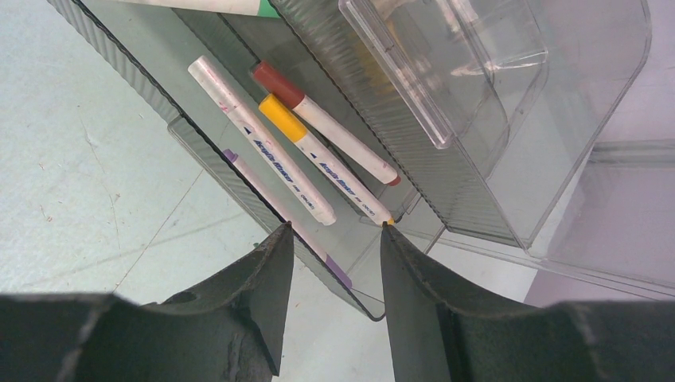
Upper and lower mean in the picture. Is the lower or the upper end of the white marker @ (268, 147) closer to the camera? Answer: The upper end
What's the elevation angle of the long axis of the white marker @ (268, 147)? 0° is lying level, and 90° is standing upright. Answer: 3°
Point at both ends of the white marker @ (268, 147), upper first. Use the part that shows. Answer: (195, 61) and (332, 223)
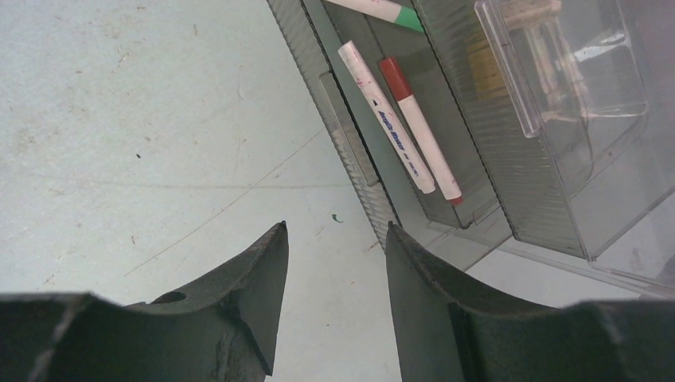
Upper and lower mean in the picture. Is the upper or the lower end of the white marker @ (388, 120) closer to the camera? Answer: The upper end
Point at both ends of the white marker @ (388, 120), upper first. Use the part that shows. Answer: (345, 44) and (430, 192)
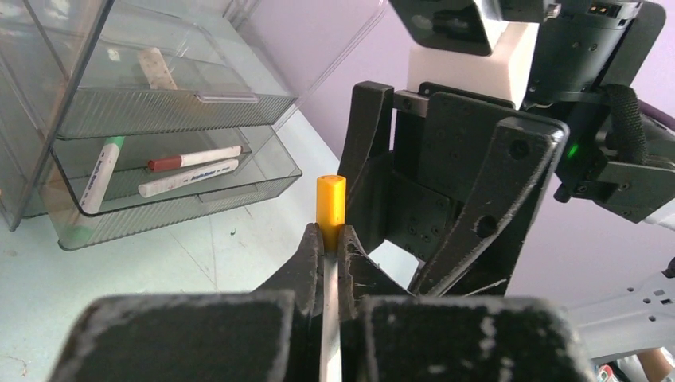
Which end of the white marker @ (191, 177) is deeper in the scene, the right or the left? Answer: The right end
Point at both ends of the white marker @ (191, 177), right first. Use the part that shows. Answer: (239, 162) and (139, 192)
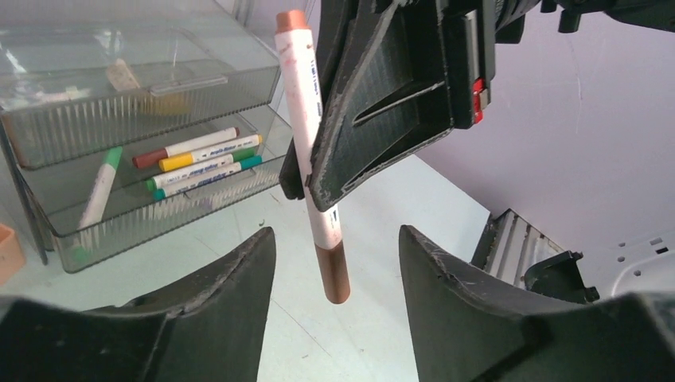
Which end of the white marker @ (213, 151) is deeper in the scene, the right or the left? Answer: The right end
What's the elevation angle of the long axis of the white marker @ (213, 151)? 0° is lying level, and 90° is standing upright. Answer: 1°
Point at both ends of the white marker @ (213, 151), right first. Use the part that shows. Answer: (262, 137) and (159, 167)
